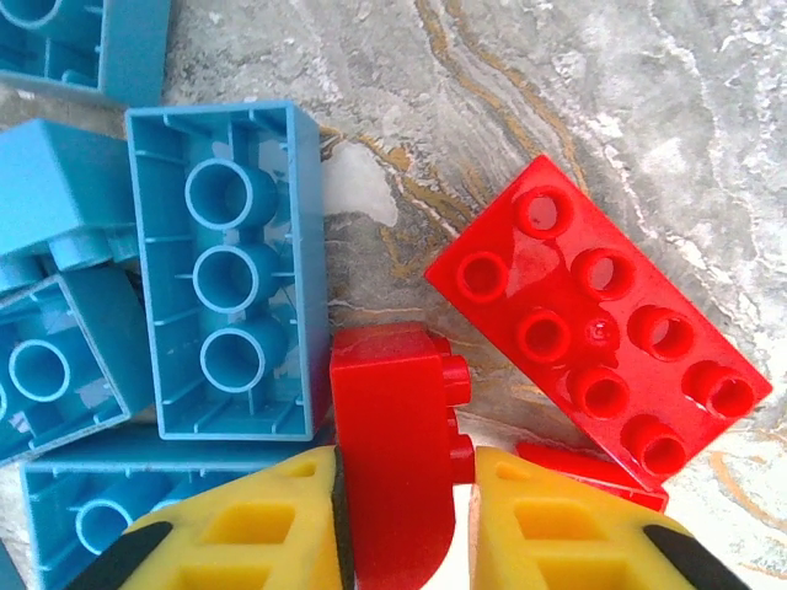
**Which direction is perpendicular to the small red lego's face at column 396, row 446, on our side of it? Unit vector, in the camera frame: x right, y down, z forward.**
(-0.07, 0.07, -1.00)

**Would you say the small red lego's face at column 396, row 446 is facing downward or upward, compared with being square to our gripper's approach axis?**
Up.

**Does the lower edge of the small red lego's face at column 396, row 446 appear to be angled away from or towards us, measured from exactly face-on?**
Away.

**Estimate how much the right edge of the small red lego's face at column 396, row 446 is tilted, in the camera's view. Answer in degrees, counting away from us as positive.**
-4

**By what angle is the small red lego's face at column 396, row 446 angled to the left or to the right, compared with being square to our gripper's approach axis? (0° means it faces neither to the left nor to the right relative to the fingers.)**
3° left.

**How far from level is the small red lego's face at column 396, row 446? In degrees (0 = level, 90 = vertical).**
5°.

